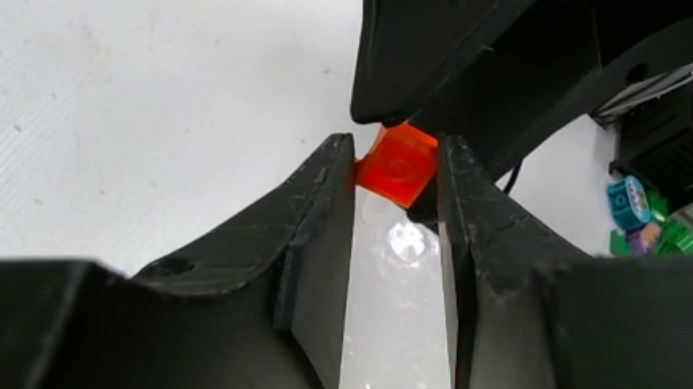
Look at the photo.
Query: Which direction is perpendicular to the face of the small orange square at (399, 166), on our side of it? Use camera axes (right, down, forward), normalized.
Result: (-0.09, 0.62, -0.78)
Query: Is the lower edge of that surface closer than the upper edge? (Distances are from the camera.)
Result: no
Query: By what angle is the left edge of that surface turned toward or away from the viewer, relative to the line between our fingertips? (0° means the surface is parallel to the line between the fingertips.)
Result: 0 degrees
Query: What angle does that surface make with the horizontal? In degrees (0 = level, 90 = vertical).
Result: 75 degrees
